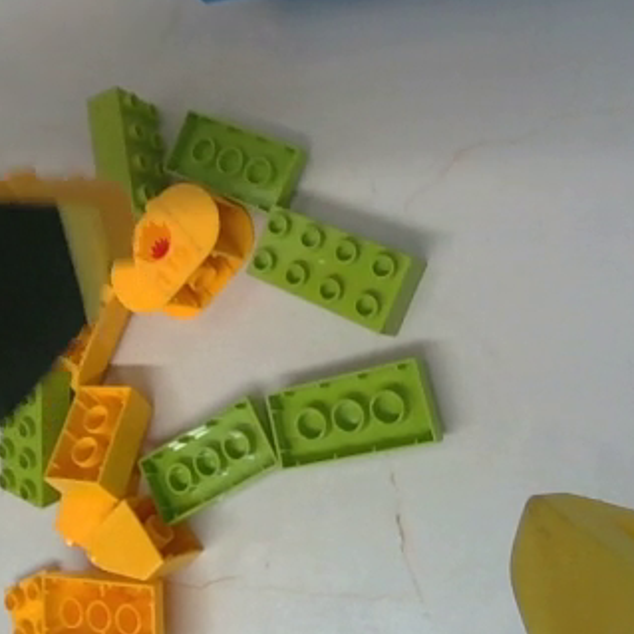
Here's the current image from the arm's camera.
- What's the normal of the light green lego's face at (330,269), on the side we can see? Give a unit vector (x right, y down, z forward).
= (-0.40, -0.08, -0.91)
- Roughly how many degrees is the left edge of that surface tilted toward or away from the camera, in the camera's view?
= Away by 23 degrees
